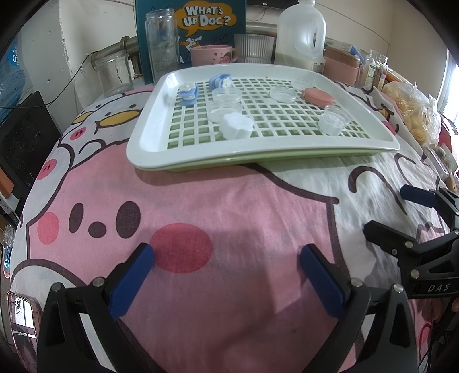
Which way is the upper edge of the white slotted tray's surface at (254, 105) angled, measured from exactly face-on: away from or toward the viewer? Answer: away
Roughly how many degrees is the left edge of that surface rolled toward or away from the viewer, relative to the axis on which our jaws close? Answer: 2° away
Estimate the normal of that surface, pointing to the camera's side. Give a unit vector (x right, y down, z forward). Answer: [0.00, -0.59, -0.80]
